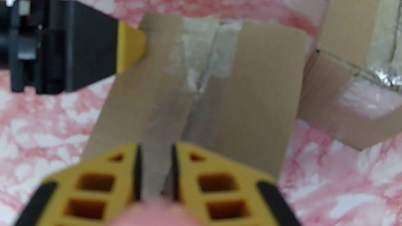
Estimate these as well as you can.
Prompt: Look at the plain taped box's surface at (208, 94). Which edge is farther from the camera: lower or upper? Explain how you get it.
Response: Normal (right, down, forward): x=-0.16, y=-0.27, z=-0.95
Result: upper

